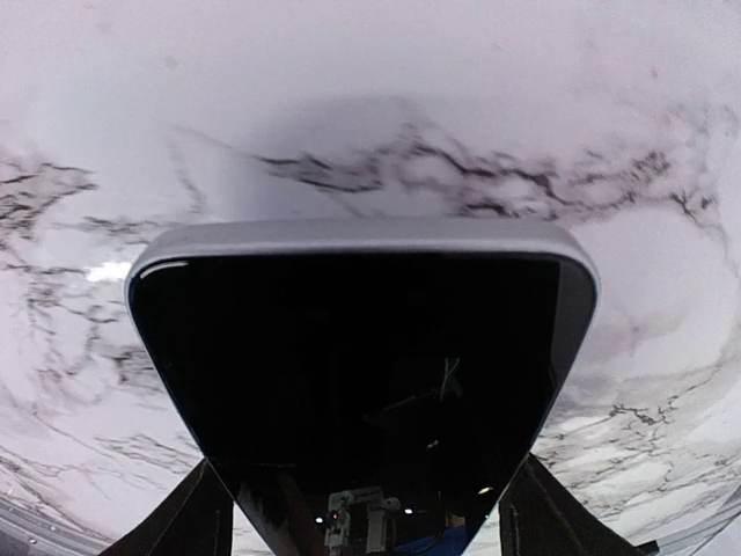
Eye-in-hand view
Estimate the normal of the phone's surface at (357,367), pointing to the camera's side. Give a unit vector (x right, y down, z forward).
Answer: (0.02, 0.57, -0.82)
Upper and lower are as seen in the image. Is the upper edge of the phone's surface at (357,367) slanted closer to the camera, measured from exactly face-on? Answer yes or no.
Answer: yes
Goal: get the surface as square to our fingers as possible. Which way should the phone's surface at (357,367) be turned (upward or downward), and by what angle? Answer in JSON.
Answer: {"turn": "up", "degrees": 8}
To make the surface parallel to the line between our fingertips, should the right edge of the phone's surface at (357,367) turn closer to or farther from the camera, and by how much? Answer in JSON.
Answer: {"turn": "none", "degrees": 0}
